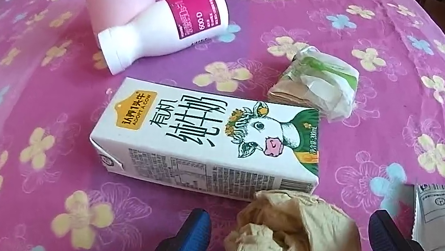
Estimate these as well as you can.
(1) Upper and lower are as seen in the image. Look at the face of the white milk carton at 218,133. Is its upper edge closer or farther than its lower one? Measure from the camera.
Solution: farther
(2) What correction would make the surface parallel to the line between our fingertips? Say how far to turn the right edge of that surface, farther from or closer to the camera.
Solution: turn it 10° closer to the camera
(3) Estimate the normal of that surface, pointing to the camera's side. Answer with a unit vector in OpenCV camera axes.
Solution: x=-0.01, y=-0.59, z=-0.80
